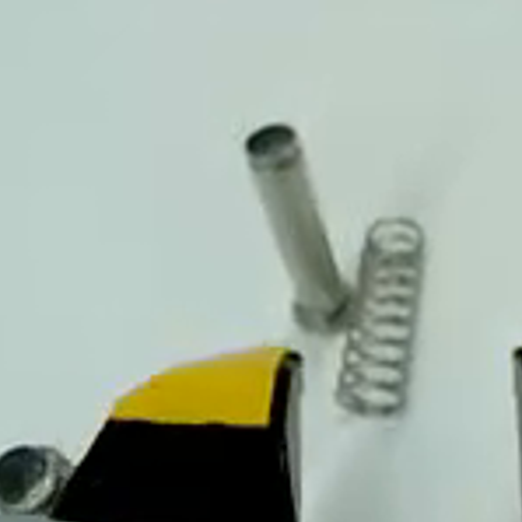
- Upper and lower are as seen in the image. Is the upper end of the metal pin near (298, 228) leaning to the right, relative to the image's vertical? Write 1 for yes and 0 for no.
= 0
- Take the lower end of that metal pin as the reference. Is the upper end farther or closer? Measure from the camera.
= Closer
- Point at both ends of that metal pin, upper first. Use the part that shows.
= (265, 126) and (333, 330)
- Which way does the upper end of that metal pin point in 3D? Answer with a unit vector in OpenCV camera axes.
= (-0.25, -0.64, -0.73)
